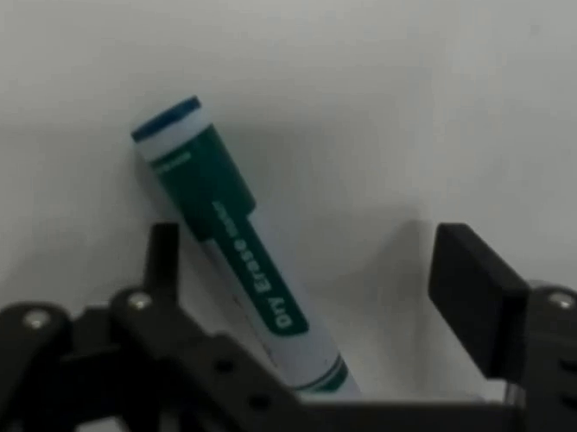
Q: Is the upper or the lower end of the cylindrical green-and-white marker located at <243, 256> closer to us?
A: upper
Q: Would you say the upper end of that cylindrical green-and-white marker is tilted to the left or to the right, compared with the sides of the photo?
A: left
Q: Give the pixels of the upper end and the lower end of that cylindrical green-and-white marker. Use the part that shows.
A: <161, 113> and <332, 409>
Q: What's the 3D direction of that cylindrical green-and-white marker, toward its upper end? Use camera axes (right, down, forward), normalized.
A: (-0.47, -0.85, -0.25)
